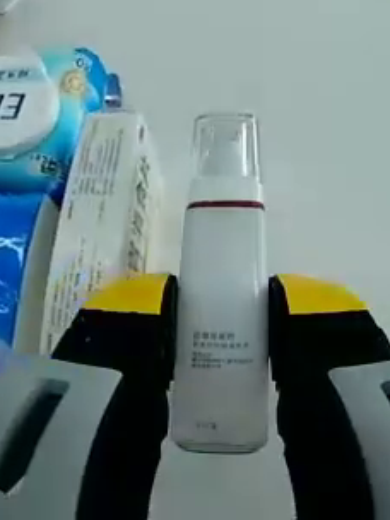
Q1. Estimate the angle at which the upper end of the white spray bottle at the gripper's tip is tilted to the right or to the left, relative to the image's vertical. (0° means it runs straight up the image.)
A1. 2° to the right

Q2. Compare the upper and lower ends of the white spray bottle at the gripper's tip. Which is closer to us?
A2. the lower end

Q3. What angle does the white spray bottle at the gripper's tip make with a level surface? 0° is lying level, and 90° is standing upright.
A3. 4°

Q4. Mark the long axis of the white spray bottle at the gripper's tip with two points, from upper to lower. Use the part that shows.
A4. x=226, y=115 and x=215, y=452

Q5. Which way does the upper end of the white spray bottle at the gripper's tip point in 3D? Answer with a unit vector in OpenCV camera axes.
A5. (0.05, -0.97, 0.23)

